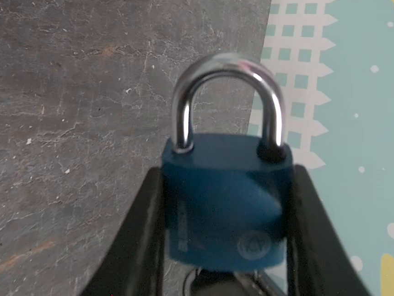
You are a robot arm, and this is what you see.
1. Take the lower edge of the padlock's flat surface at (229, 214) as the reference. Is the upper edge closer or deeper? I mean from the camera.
closer
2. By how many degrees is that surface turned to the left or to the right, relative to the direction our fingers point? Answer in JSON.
{"direction": "left", "degrees": 5}
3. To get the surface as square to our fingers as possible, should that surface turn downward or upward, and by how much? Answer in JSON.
{"turn": "down", "degrees": 15}
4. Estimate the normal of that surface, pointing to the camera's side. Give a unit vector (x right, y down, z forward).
[-0.13, 0.55, -0.82]
